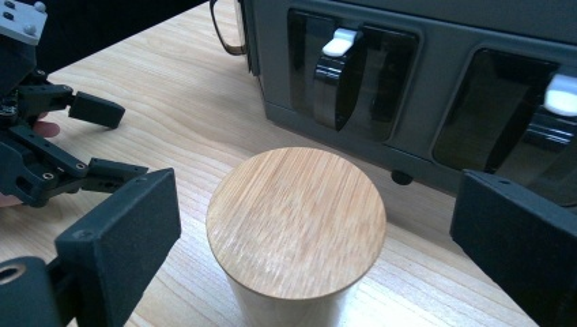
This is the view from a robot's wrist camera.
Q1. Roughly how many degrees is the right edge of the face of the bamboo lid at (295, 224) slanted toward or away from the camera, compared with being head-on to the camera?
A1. toward the camera by 2 degrees

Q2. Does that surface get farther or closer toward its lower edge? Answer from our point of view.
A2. closer

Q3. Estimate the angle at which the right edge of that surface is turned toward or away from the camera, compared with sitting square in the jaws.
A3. toward the camera by 3 degrees

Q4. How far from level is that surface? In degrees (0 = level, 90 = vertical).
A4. 1 degree

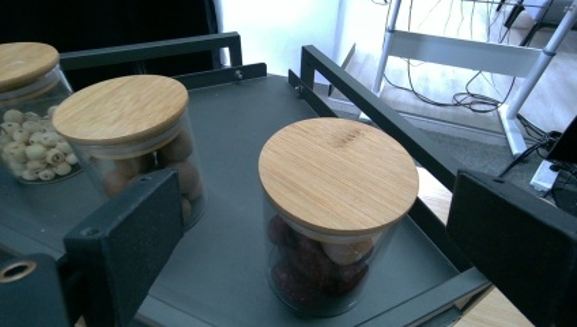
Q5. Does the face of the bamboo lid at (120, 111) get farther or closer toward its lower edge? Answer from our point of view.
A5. closer

